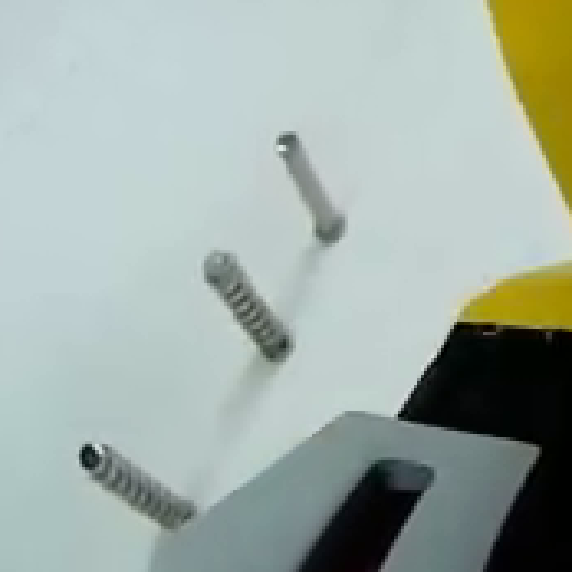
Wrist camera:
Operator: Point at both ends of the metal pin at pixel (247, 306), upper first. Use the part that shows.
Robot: (211, 255) and (285, 356)
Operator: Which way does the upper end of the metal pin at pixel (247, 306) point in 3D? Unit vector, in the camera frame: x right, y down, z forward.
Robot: [-0.37, -0.59, -0.72]
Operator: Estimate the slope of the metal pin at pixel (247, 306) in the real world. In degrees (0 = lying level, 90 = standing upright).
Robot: 89 deg
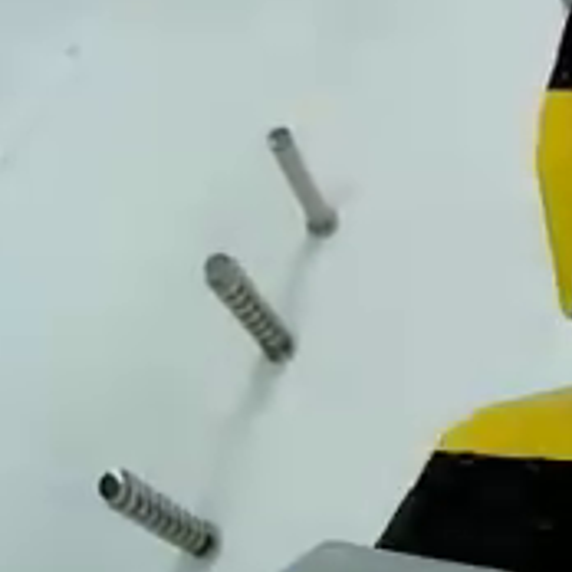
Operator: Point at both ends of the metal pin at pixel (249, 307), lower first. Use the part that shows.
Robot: (290, 357) and (210, 256)
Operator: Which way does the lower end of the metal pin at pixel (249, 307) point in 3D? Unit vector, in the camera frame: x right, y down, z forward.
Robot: [0.42, 0.57, 0.71]
